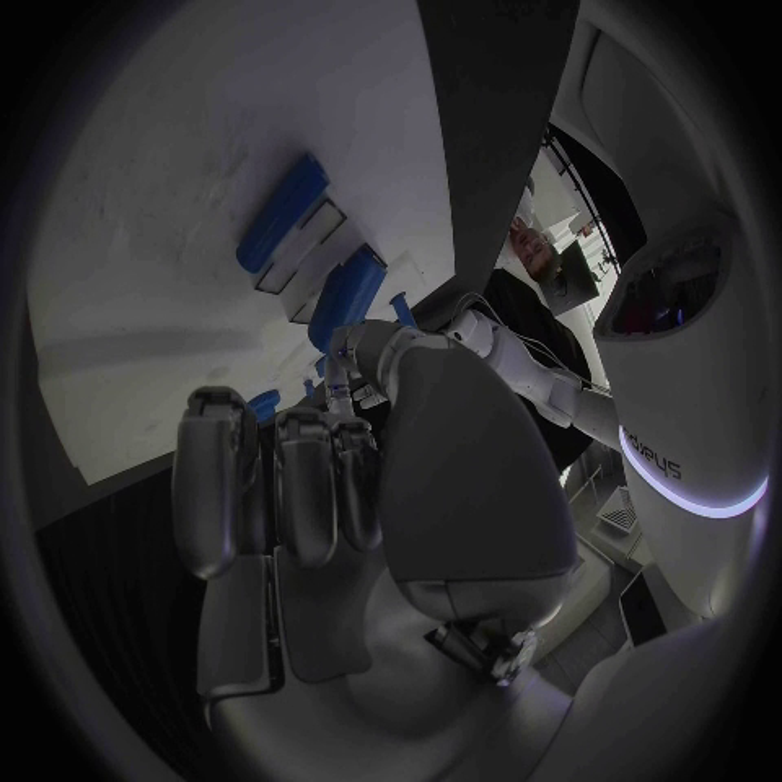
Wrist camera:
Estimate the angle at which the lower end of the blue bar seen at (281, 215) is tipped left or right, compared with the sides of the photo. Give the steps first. Ends: lower (244, 267); upper (321, 167)
Result: 38 degrees left
